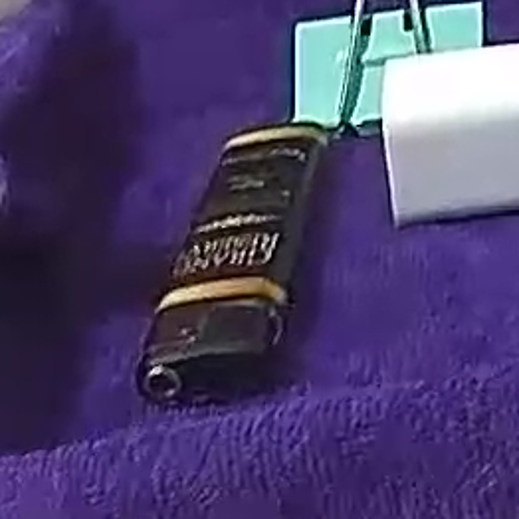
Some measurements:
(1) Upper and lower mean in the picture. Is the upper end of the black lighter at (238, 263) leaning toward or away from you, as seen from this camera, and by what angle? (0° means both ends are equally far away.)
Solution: away by 54°
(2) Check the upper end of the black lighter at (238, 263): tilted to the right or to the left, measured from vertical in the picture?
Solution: right
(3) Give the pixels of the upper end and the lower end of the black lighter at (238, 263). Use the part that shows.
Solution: (293, 113) and (190, 415)
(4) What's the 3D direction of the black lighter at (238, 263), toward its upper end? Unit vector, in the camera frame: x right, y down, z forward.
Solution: [0.17, -0.57, 0.80]
